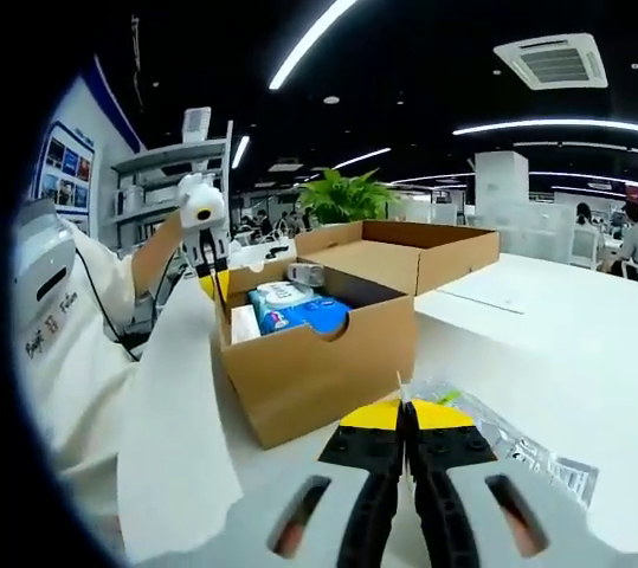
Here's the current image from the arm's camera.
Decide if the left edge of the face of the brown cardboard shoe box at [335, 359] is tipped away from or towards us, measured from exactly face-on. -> Towards
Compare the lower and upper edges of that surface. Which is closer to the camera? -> Upper
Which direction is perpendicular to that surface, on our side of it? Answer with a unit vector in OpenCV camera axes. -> [0.40, 0.22, -0.89]
